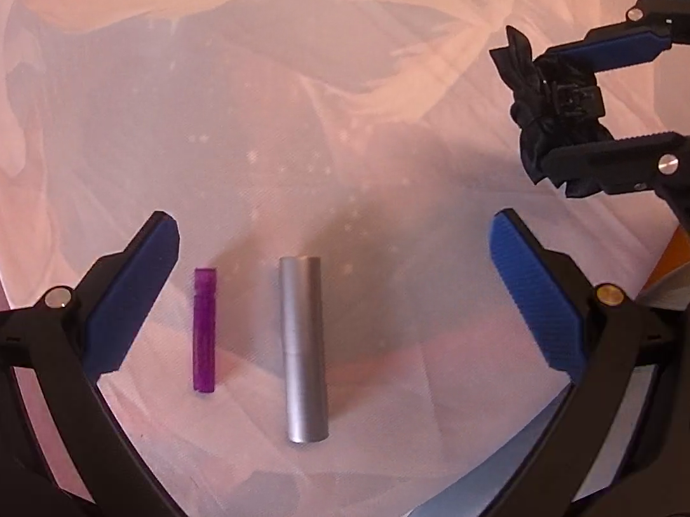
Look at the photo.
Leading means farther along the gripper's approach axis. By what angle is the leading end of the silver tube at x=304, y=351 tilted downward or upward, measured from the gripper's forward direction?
49° up
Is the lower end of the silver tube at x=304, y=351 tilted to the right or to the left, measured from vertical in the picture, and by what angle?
4° right
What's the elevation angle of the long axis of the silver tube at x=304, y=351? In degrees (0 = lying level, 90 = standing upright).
0°
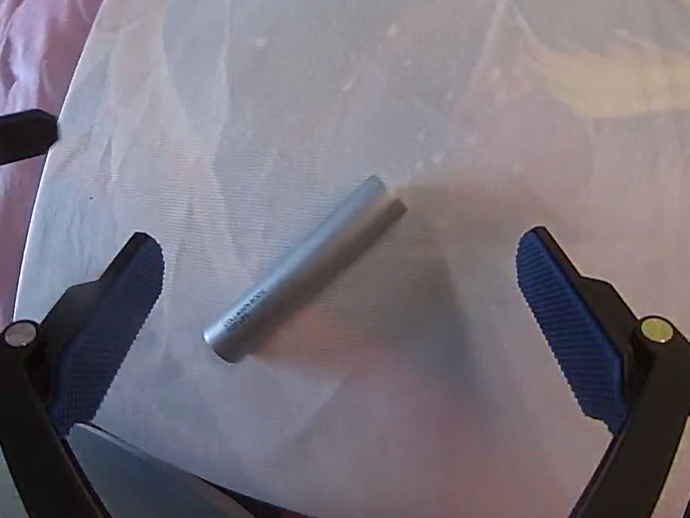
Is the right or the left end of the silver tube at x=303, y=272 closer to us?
right
